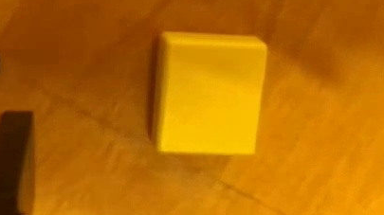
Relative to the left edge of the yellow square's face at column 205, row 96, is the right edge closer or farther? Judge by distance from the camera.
Farther.
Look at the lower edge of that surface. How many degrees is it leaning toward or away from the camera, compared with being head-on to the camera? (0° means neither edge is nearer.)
18° away.
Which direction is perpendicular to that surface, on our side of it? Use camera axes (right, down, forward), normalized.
[0.20, 0.31, -0.93]
